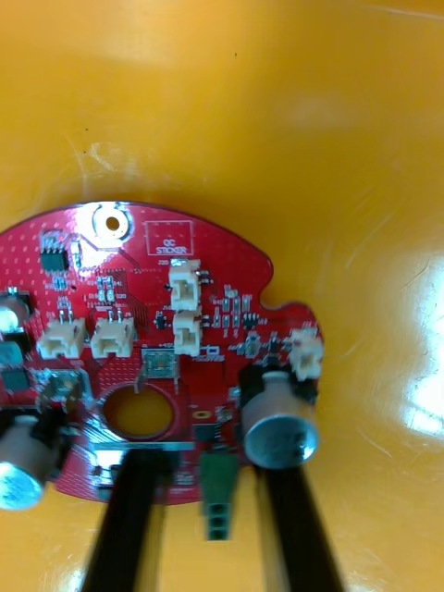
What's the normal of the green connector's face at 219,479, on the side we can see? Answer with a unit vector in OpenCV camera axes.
x=0.00, y=-0.29, z=-0.96

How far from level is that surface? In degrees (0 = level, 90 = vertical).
34°

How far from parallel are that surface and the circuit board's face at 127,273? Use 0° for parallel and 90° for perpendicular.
42°

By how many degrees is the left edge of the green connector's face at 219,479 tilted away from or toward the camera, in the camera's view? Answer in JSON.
{"direction": "none", "degrees": 0}

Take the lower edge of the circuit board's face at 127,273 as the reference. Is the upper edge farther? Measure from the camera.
no

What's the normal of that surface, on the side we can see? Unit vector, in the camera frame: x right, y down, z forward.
x=0.07, y=0.42, z=-0.90

